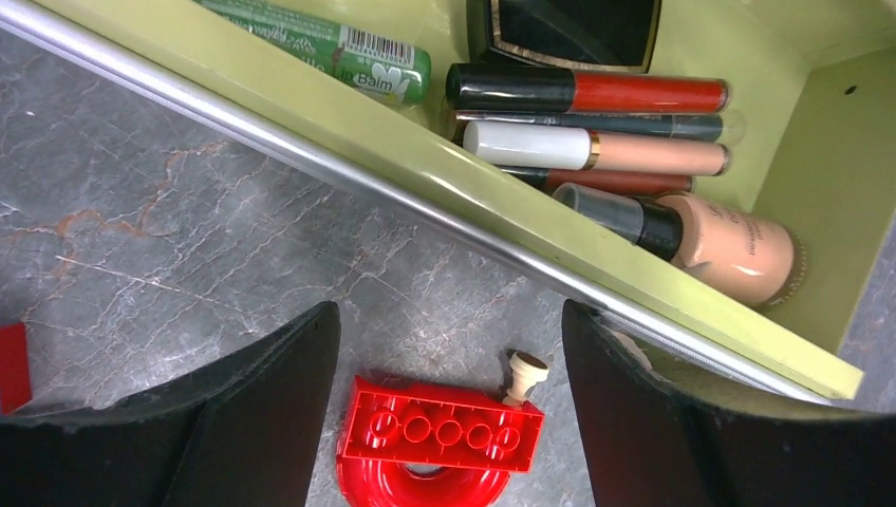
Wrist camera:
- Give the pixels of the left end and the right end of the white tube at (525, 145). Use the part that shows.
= (463, 139) and (590, 152)
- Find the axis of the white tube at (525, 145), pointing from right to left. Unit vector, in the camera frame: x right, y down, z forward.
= [-0.96, -0.02, -0.28]
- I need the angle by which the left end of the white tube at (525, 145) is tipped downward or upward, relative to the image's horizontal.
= upward by 6°
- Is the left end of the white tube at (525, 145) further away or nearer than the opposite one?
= nearer
